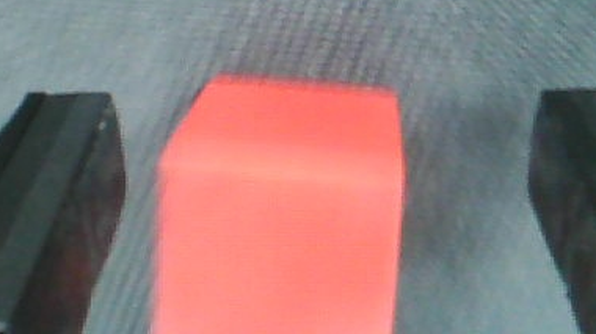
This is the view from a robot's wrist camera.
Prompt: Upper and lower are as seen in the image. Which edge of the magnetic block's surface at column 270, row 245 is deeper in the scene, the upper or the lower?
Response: Lower

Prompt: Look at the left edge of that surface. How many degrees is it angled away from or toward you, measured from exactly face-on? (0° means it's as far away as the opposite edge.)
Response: Away by 6 deg

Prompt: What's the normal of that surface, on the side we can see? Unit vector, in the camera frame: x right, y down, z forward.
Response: [-0.07, 0.36, -0.93]

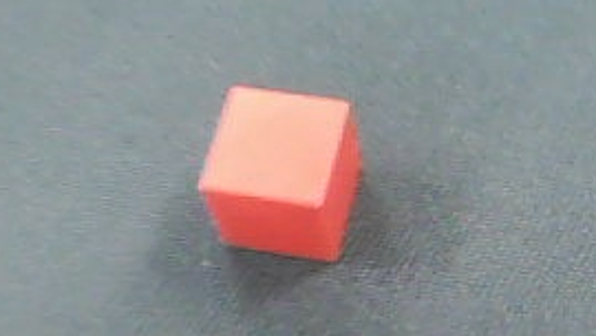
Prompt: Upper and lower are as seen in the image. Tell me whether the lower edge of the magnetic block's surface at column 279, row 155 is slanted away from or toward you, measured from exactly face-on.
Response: Toward

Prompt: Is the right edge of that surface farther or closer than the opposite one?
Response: Closer

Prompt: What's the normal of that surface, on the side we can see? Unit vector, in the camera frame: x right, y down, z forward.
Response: [-0.13, -0.41, -0.90]

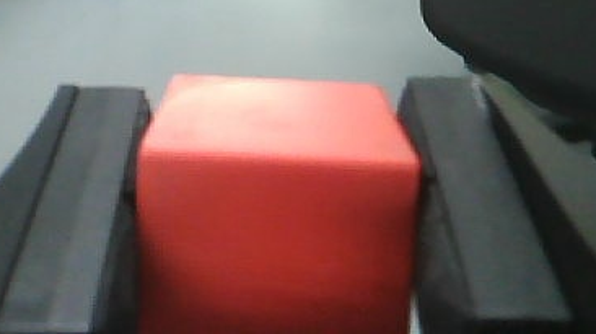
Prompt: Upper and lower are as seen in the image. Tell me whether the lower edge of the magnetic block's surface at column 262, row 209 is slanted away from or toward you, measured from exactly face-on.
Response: Away

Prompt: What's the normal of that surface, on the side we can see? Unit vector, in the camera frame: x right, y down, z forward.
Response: [0.02, 0.47, -0.88]

